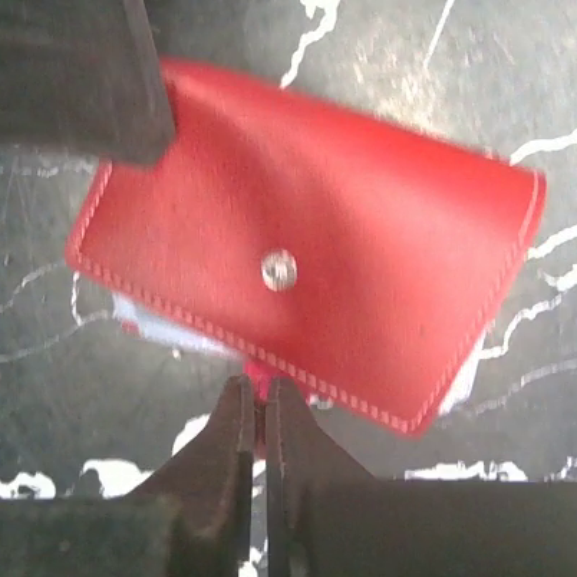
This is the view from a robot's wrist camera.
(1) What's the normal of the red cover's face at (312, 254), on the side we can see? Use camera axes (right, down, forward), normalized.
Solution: [-0.05, 0.17, -0.98]
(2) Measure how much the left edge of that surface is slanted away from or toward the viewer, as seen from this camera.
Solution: Away from the viewer by 1°.
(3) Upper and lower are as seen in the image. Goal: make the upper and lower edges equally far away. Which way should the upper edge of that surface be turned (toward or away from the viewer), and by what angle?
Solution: Turn it away from the viewer by 7°.
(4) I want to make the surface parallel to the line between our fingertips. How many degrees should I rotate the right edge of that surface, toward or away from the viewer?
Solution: Turn it away from the viewer by 5°.
